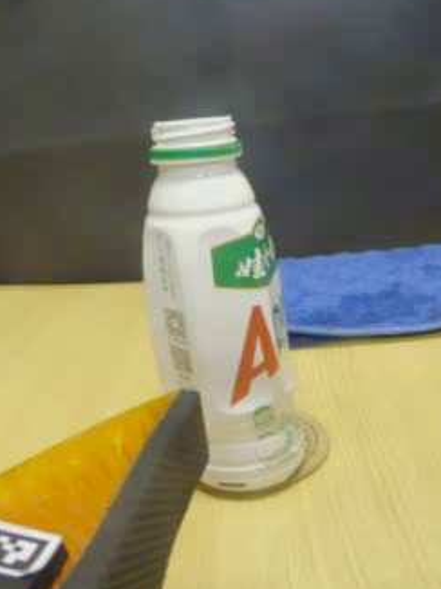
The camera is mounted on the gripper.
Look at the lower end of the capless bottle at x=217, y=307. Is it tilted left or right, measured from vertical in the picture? right
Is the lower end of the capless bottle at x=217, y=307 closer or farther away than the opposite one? farther away
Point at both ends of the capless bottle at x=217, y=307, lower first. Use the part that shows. x=266, y=493 and x=182, y=118
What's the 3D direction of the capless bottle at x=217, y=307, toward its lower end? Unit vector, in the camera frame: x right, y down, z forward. [0.17, 0.94, 0.28]
